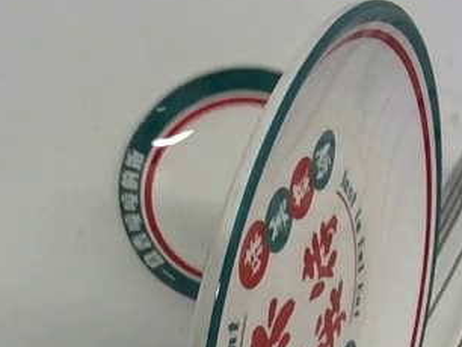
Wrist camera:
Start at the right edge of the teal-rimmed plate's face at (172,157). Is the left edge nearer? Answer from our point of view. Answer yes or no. No.
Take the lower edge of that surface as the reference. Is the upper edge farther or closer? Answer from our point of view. Farther.
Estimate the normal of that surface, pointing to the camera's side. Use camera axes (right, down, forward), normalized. x=-0.18, y=-0.33, z=-0.92
